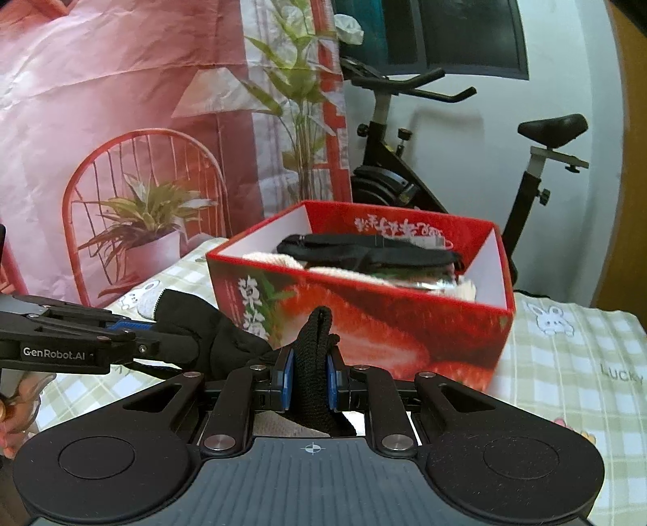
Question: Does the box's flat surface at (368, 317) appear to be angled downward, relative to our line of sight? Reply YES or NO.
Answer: YES

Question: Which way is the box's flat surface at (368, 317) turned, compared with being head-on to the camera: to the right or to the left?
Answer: To the left.

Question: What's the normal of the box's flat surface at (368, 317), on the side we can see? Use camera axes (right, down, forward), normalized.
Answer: x=-0.44, y=0.40, z=-0.80

